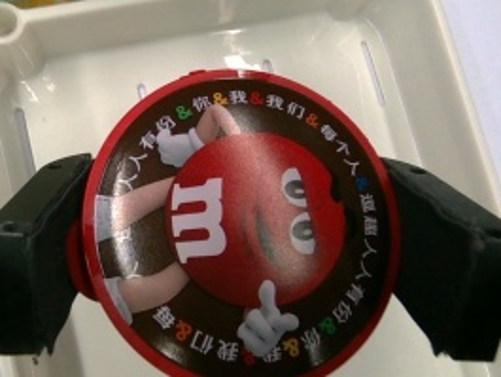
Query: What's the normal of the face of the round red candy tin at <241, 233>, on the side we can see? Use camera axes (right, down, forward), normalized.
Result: x=0.21, y=-0.07, z=-0.97
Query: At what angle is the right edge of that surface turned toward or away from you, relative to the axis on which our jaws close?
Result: 3 degrees away
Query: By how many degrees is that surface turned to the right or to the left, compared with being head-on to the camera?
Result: 11 degrees right
